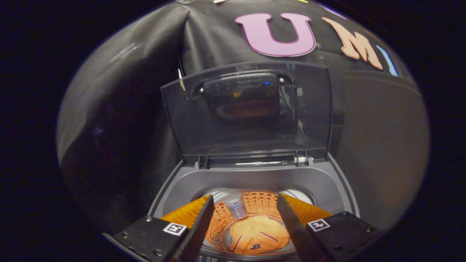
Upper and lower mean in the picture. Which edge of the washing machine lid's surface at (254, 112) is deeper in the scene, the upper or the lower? the lower edge
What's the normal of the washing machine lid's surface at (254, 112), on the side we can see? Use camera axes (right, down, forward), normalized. [-0.18, 0.34, -0.92]
